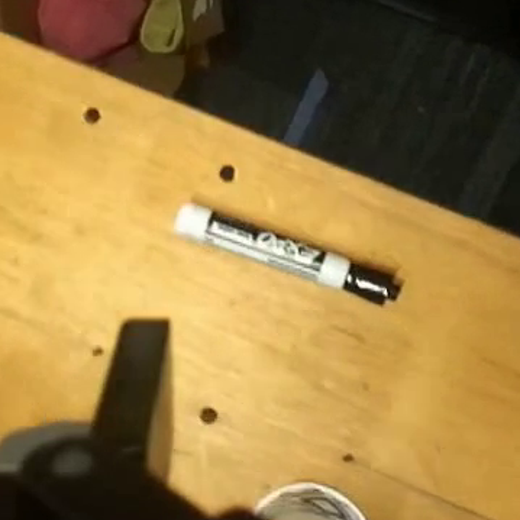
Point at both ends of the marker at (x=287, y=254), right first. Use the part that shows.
(x=399, y=293) and (x=177, y=215)
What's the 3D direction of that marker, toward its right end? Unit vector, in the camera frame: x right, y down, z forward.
(0.94, 0.33, -0.07)
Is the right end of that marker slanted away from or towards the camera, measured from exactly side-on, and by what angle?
3° towards the camera
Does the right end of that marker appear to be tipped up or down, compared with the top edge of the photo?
down
